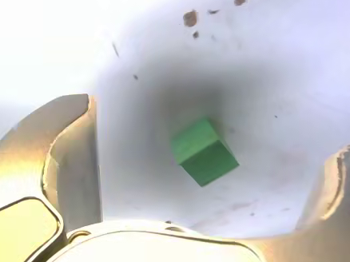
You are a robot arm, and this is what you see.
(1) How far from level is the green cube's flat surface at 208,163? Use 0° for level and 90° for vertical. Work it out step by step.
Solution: Normal (right, down, forward): (0.27, 0.48, -0.84)
Up: (0.21, 0.53, -0.82)
Result: 5 deg.
